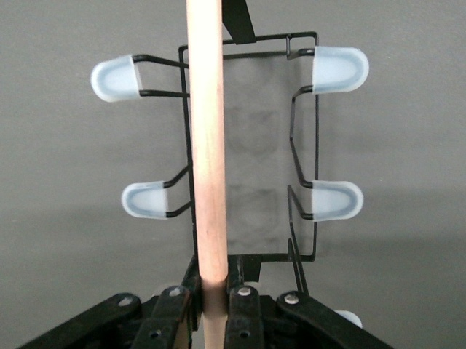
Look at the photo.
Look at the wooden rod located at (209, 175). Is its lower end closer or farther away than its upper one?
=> Farther away.
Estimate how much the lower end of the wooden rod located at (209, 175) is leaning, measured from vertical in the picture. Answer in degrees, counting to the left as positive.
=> -2
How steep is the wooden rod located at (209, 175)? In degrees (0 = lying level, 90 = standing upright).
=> 4 deg.
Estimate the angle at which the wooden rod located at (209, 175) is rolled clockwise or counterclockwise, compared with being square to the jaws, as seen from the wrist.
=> 0 deg.
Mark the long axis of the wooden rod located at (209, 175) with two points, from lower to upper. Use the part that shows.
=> (216, 348) and (203, 0)
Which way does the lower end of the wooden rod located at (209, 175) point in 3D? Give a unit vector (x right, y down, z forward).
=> x=0.02, y=0.97, z=0.22
